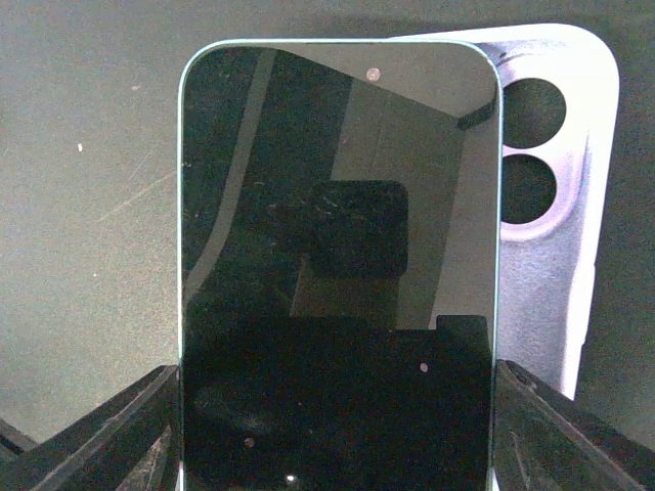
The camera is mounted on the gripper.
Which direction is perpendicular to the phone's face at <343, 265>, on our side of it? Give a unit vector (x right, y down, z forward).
[-0.05, 0.00, -1.00]
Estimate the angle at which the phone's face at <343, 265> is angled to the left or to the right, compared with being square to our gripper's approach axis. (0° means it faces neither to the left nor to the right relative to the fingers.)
left by 2 degrees
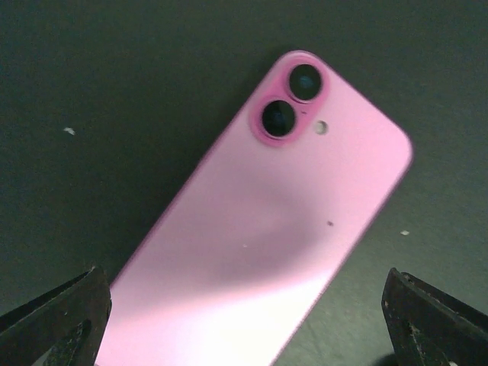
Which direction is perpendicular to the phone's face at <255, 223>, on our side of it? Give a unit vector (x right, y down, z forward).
[0.16, 0.05, -0.99]
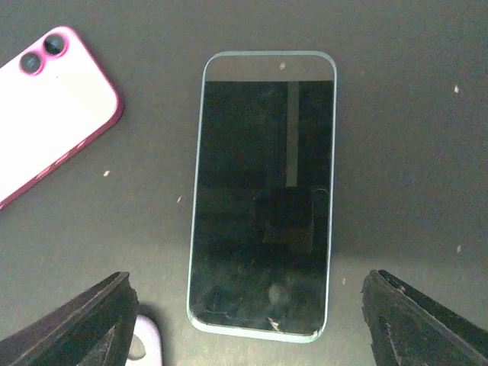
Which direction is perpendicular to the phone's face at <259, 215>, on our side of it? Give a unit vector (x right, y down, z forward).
[-0.15, -0.07, -0.99]
